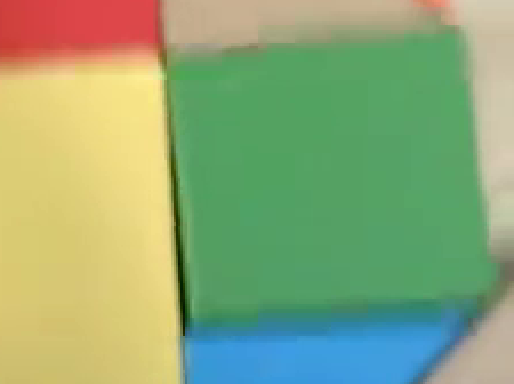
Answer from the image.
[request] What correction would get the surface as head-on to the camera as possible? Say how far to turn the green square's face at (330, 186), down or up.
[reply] 0 deg
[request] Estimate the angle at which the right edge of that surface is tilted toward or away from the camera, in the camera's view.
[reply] away by 19 deg
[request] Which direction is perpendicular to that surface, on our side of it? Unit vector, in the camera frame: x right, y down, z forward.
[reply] x=0.28, y=0.00, z=-0.96
